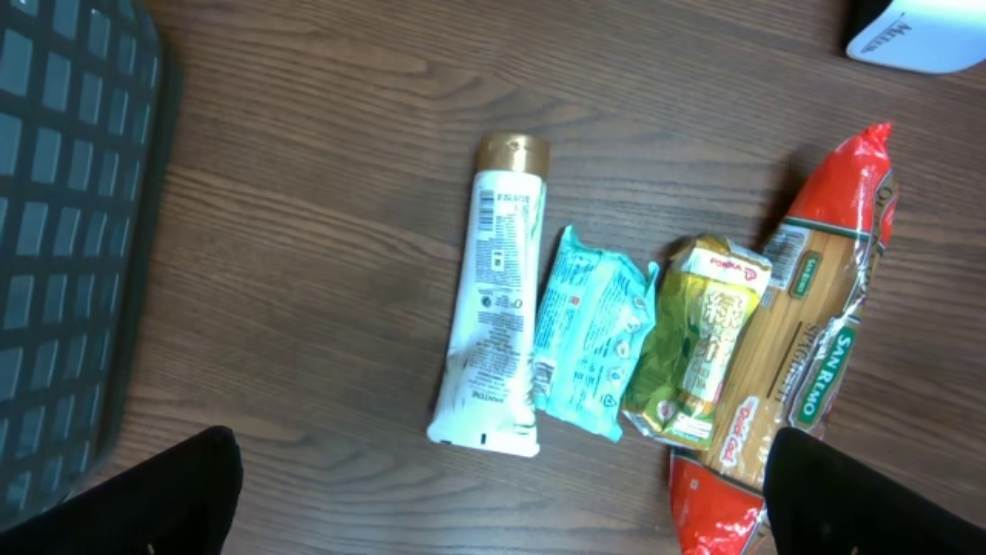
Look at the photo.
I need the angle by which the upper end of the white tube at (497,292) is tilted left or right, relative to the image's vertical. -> 6° right
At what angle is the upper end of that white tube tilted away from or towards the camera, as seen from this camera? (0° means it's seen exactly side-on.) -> 8° towards the camera
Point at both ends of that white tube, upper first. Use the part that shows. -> (514,134) and (480,451)
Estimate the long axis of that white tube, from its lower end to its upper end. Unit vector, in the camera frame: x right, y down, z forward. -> (0.10, -0.99, -0.09)
